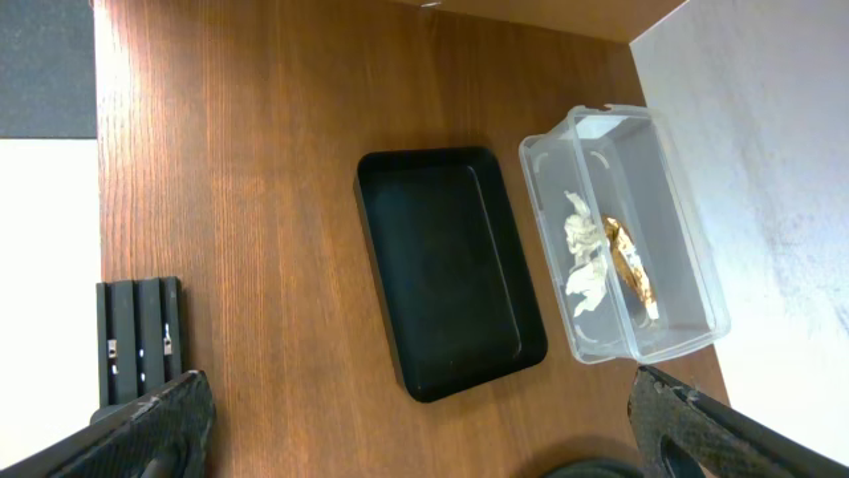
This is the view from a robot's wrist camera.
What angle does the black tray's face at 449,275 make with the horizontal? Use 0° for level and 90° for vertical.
0°
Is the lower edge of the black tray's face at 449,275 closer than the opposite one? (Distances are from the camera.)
Yes
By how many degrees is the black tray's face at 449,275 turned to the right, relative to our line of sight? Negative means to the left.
27
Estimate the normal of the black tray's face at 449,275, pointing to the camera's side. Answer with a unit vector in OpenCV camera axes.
[0.40, -0.24, -0.89]
